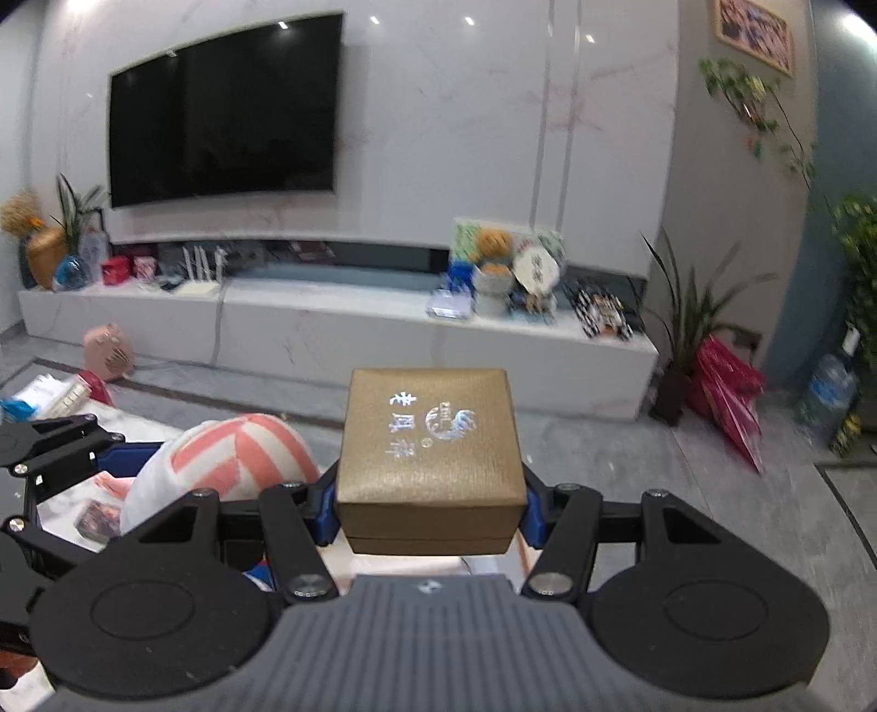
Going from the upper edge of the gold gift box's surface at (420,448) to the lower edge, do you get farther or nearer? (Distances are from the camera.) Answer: Nearer
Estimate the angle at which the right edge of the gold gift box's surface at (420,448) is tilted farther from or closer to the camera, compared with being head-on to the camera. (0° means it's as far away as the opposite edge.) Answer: 0 degrees
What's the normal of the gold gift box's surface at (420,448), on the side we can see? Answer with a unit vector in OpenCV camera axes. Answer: x=0.03, y=-0.68, z=-0.74
